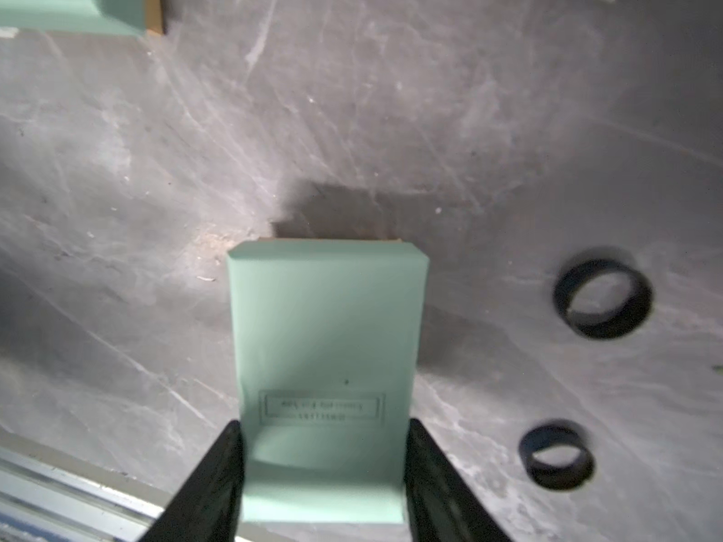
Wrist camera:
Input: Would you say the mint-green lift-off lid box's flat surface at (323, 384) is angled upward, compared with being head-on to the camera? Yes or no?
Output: No.
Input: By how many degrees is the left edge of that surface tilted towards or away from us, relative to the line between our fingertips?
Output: Away from us by 1°.
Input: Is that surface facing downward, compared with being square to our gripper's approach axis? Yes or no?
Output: No.
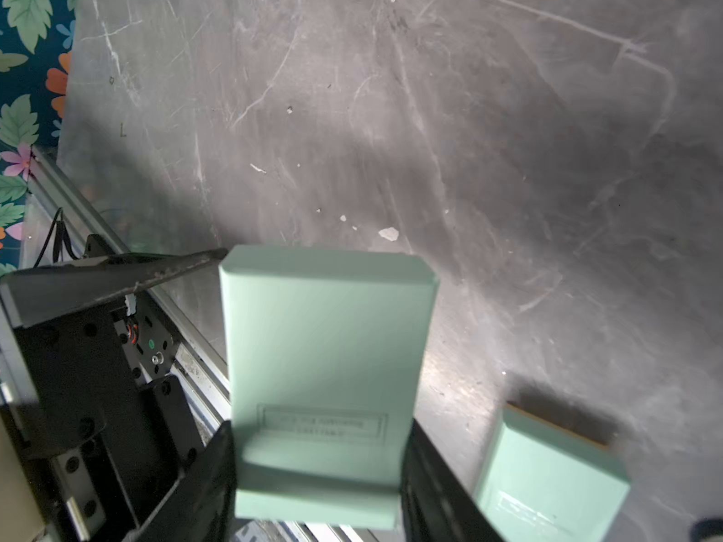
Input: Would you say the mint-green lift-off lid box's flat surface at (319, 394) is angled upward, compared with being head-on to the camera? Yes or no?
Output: No.
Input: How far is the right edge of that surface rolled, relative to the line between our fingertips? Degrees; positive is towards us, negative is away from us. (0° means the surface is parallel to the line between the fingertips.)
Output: 4
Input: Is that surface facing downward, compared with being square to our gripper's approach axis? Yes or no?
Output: No.
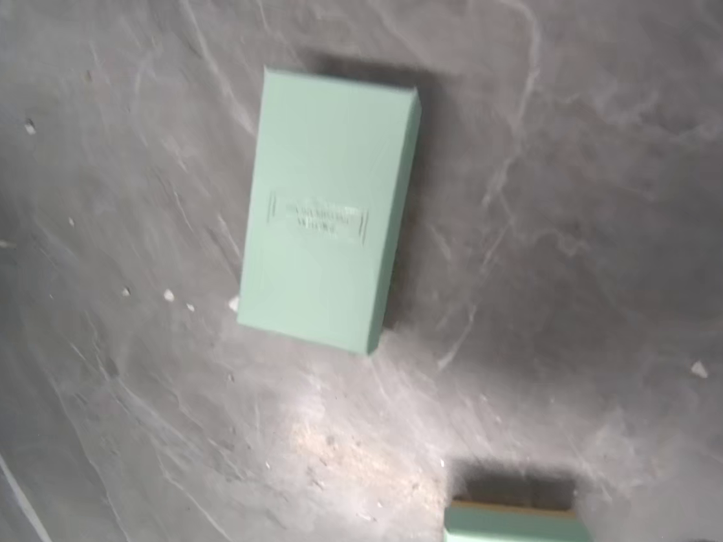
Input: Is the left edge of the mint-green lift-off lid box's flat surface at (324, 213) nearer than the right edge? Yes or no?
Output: No.
